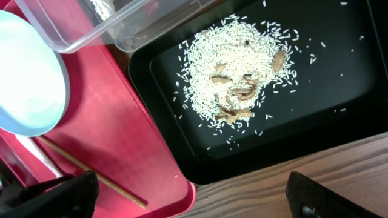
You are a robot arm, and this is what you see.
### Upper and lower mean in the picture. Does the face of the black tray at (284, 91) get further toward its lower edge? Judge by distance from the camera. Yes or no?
yes

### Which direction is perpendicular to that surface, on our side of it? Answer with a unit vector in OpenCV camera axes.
x=-0.18, y=0.29, z=-0.94

